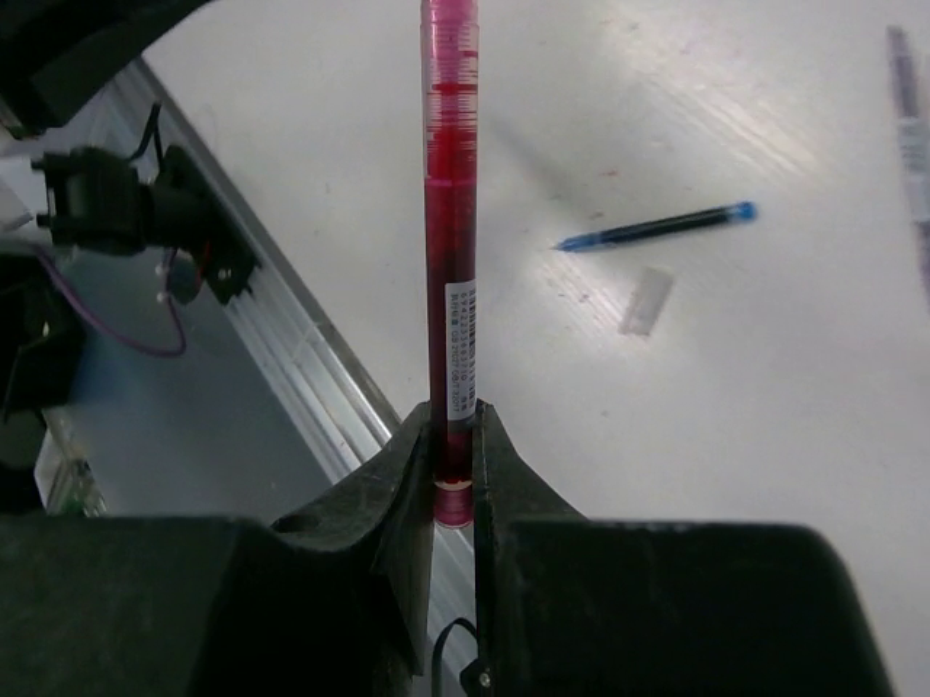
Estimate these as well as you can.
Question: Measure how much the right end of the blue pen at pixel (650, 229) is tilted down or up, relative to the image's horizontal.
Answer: 11° up.

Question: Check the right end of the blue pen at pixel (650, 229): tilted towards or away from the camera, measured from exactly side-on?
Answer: Towards the camera.

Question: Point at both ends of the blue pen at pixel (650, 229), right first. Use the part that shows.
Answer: (756, 209) and (554, 248)

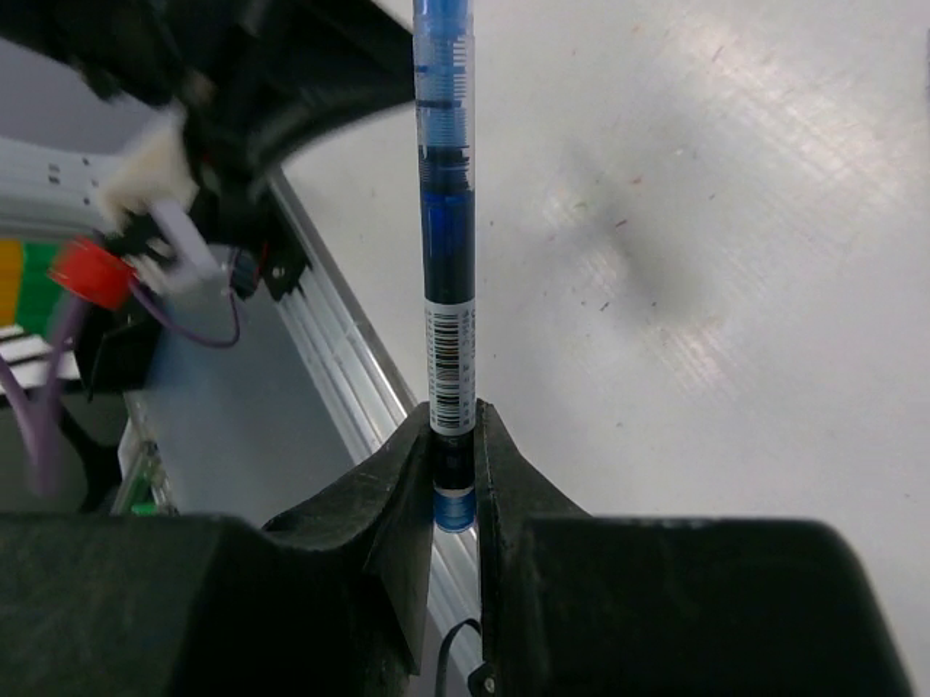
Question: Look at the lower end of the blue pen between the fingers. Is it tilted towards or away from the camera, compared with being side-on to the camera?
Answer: Away from the camera.

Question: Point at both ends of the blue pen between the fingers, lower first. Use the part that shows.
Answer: (457, 530) and (439, 0)

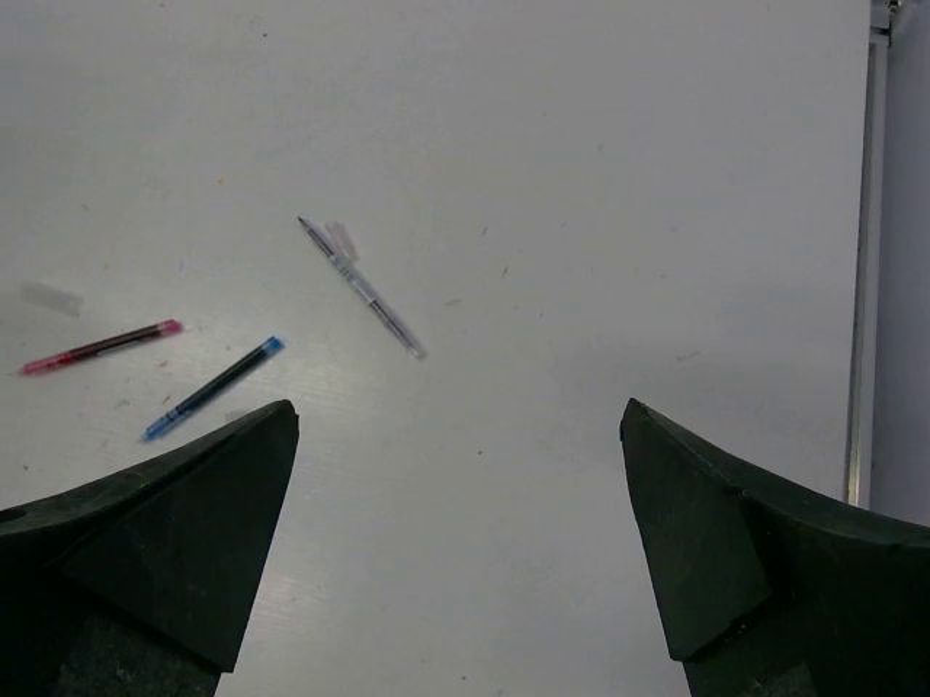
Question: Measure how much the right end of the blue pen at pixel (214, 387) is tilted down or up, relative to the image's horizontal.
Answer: 36° up.

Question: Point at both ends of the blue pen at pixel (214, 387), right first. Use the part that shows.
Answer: (279, 340) and (142, 440)

